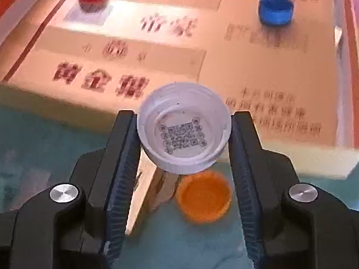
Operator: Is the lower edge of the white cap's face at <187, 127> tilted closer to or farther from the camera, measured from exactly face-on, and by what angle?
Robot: Closer by 8°
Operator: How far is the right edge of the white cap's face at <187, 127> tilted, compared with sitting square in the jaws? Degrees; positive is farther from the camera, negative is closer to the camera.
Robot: -5
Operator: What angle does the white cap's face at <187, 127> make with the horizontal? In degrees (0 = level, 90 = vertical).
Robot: 26°
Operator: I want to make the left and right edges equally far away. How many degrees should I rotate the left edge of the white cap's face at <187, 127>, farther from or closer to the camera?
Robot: Turn it closer to the camera by 5°
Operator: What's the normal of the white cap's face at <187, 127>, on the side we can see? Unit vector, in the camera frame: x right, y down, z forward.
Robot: x=-0.11, y=-0.12, z=-0.99
